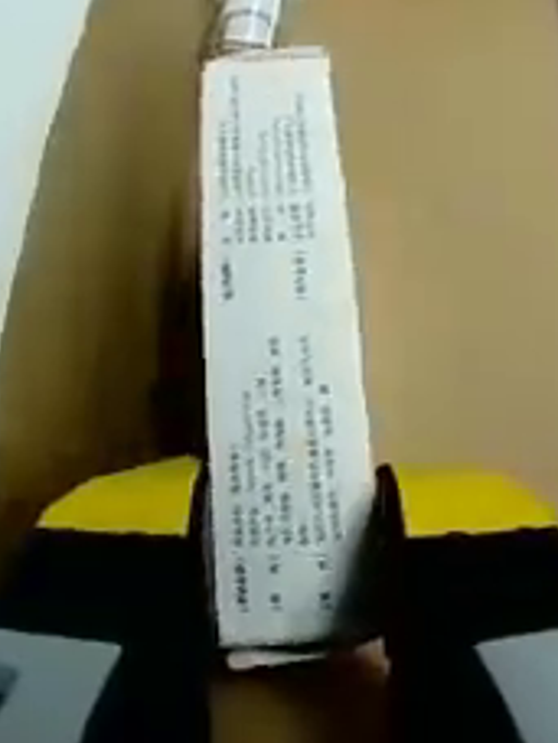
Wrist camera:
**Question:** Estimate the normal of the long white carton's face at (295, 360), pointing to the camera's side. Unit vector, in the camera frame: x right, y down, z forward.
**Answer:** [-0.04, -0.23, -0.97]

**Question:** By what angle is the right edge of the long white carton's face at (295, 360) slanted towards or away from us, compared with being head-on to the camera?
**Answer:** towards by 1°

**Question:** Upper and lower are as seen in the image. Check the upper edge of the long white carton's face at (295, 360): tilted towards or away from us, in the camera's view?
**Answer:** away

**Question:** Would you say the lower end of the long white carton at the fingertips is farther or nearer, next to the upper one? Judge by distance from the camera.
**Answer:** nearer

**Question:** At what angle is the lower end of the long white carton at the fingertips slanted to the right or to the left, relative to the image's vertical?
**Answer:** right by 4°

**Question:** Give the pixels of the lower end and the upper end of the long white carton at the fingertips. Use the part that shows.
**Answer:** (304, 646) and (260, 52)

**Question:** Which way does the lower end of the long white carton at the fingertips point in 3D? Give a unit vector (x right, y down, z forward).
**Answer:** [0.07, 0.97, -0.23]

